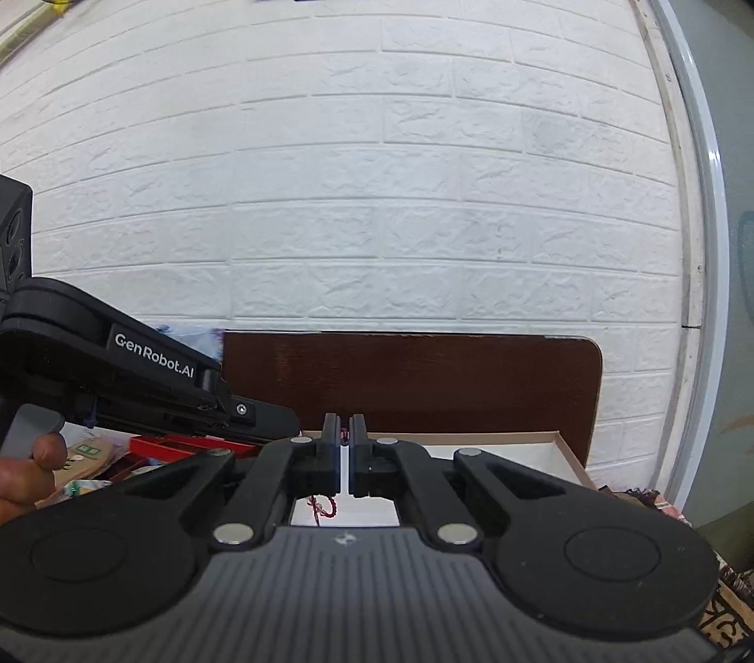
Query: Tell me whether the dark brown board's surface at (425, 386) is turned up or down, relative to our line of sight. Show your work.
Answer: Normal (right, down, forward): x=-0.05, y=0.12, z=-0.99
Result: down
